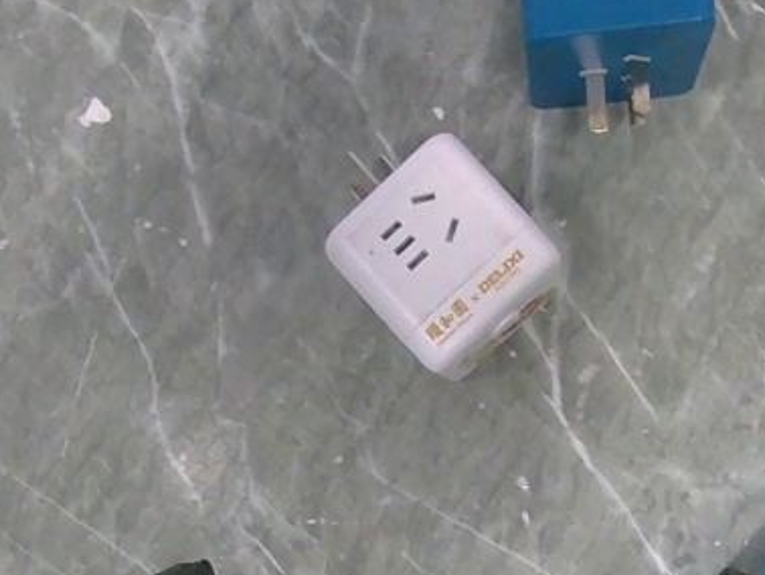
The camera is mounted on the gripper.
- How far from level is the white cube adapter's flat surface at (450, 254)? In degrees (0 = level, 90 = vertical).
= 1°
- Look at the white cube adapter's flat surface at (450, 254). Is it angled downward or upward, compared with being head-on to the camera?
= up
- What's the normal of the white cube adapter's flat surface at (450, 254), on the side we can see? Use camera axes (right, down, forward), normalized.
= x=-0.21, y=-0.19, z=-0.96
